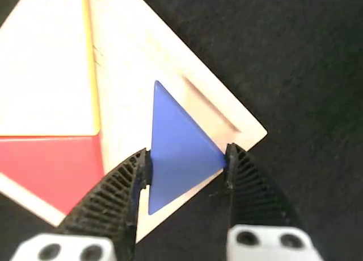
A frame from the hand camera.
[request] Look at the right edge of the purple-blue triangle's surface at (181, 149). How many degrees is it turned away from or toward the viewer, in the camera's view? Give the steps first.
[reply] Normal (right, down, forward): [0.00, 0.30, -0.95]
Result: 0 degrees
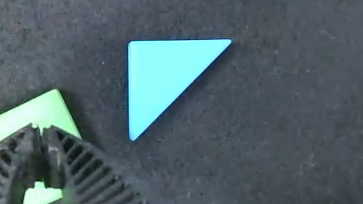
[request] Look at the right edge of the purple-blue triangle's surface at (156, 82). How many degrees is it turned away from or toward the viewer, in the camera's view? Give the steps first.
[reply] Normal (right, down, forward): [0.18, 0.03, -0.98]
Result: 7 degrees away
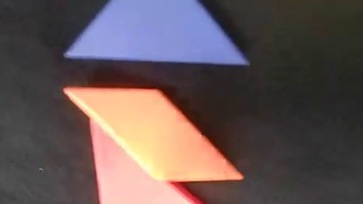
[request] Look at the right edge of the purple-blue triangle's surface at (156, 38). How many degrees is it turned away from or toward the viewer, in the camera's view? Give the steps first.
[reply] Normal (right, down, forward): [-0.03, 0.19, -0.98]
Result: 5 degrees toward
